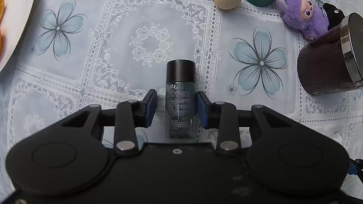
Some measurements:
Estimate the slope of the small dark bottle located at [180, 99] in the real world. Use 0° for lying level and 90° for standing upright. 2°
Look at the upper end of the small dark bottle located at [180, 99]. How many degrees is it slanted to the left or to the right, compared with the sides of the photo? Right by 2°
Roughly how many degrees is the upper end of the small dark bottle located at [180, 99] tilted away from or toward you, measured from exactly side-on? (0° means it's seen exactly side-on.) Away by 4°
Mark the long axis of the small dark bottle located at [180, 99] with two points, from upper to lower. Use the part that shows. [181, 59] and [179, 139]
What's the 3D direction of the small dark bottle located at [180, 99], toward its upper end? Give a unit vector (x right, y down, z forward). [0.03, -1.00, 0.05]
